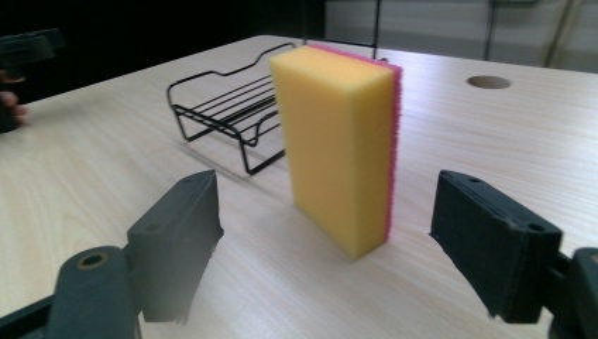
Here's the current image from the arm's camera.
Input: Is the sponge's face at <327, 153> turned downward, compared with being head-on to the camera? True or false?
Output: True.
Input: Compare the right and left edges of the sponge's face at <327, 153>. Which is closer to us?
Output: Right.
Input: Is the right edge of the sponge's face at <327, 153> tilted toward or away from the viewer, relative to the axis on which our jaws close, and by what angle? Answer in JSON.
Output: {"direction": "toward", "degrees": 56}
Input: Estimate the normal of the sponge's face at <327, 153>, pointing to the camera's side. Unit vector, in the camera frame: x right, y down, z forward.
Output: [-0.83, 0.41, -0.38]
